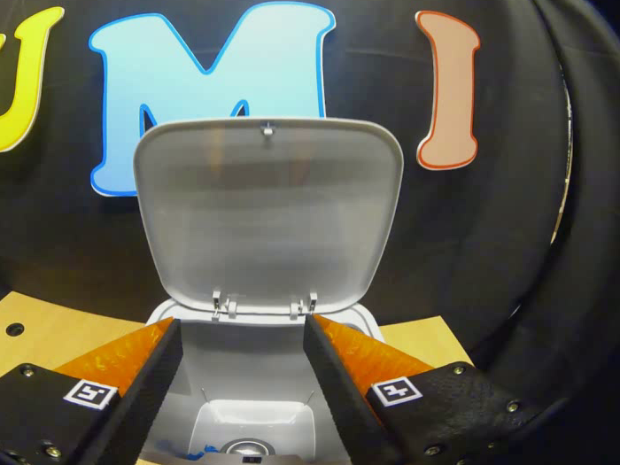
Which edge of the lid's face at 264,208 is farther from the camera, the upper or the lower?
Lower.
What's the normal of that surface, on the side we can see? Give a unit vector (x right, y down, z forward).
x=0.11, y=0.53, z=-0.84
